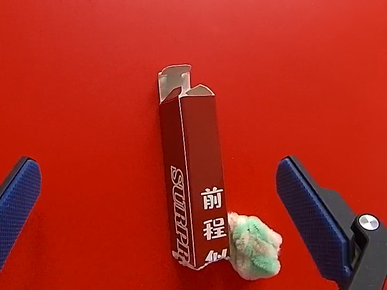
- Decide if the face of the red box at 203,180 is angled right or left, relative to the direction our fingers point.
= right
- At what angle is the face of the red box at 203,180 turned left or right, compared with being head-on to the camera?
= 16° right
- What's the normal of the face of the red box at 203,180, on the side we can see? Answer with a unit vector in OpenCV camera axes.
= (0.25, -0.08, -0.96)
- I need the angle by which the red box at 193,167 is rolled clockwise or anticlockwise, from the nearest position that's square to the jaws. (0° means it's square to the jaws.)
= 7° anticlockwise
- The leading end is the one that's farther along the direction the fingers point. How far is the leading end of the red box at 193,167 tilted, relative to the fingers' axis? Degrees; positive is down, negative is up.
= -58
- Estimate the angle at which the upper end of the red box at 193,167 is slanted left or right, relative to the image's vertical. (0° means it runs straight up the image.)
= 6° left
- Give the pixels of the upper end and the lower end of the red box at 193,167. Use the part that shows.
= 180,64 and 203,268
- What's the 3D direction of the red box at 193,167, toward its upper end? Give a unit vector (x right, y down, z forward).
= (-0.12, -0.99, 0.06)
